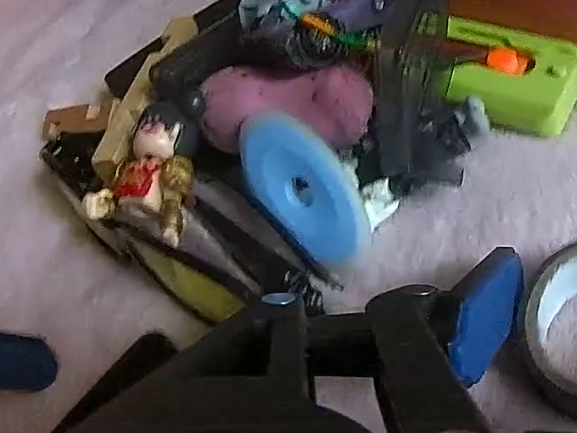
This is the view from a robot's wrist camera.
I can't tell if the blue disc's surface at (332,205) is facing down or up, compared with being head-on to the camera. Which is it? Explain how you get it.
Normal (right, down, forward): [-0.43, 0.18, -0.89]
Result: Down
